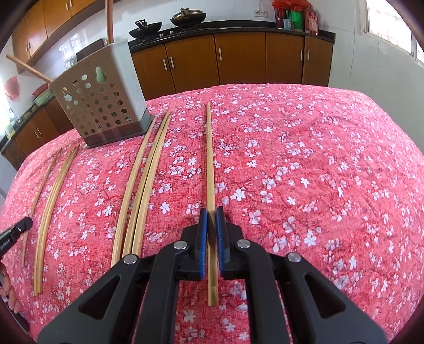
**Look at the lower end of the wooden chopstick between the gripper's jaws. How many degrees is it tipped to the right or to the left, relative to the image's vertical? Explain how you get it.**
Ends: lower (214, 306); upper (208, 102)
Result: 2° right.

